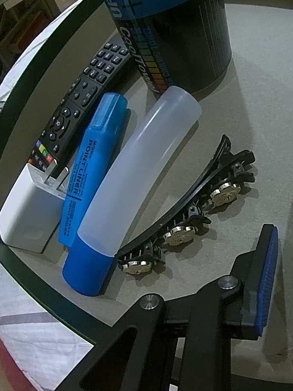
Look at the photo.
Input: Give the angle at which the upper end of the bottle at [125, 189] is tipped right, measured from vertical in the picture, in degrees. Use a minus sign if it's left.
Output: 28
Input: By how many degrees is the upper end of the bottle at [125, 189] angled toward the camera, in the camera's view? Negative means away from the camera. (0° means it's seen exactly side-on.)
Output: 3
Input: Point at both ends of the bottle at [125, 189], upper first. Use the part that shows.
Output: [187, 92] and [81, 293]
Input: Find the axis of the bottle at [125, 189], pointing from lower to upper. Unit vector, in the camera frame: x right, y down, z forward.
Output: [0.50, -0.86, -0.02]
